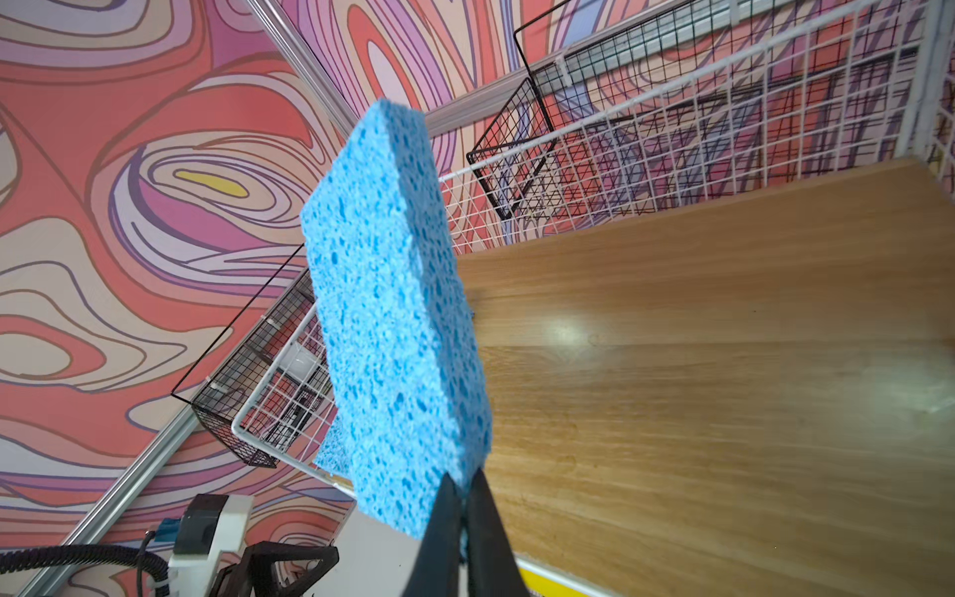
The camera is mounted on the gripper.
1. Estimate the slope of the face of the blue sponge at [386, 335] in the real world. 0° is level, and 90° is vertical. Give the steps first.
Normal (right, down, forward): x=-0.64, y=0.11, z=-0.76
Up: x=-0.48, y=-0.64, z=-0.60
Result: 47 degrees
